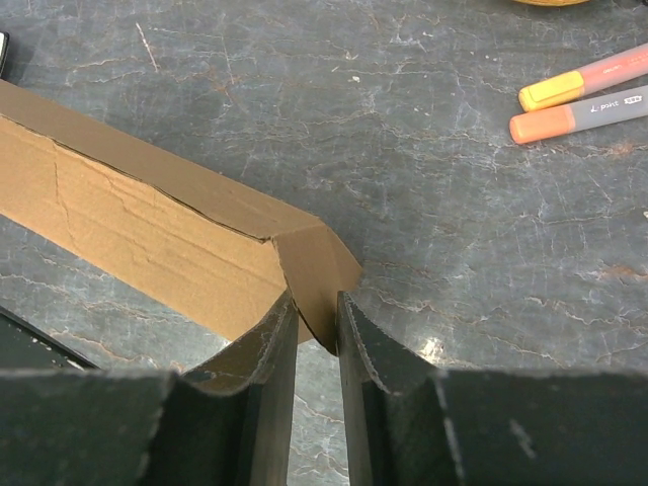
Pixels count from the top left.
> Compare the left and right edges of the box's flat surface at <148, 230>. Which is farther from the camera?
The left edge
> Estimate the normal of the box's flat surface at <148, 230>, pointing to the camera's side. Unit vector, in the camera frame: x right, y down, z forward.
(-0.32, 0.12, -0.94)
